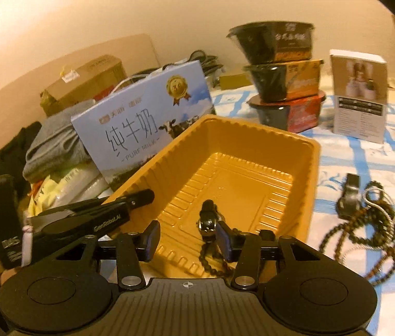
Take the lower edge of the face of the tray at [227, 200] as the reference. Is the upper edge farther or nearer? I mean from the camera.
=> Farther.
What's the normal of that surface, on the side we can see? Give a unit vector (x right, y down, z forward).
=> x=-0.11, y=-0.77, z=-0.63
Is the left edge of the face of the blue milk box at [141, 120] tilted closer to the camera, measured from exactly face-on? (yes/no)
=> Yes.
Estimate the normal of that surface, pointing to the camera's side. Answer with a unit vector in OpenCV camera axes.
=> x=0.58, y=0.28, z=-0.77
